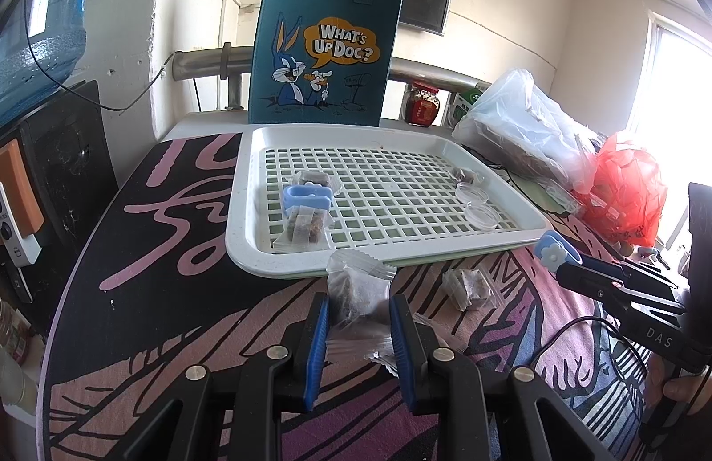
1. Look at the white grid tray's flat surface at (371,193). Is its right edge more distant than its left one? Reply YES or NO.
YES
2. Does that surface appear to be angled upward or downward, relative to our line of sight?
Upward
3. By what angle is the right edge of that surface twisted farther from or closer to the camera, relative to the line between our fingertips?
9 degrees farther from the camera
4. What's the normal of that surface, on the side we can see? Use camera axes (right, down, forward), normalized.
[0.16, -0.77, -0.62]
